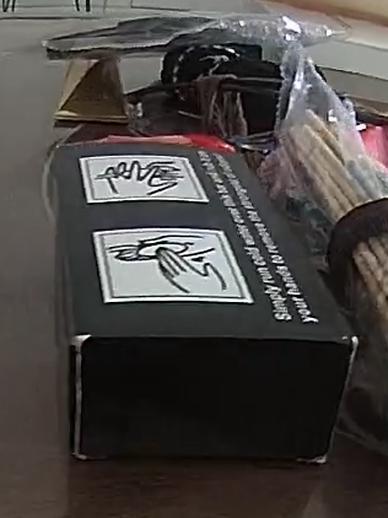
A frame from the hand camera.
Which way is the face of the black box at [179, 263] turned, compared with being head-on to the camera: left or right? right
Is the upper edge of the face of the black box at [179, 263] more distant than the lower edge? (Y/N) Y
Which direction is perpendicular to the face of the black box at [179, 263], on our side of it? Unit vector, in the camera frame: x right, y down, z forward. x=0.09, y=-0.84, z=-0.53
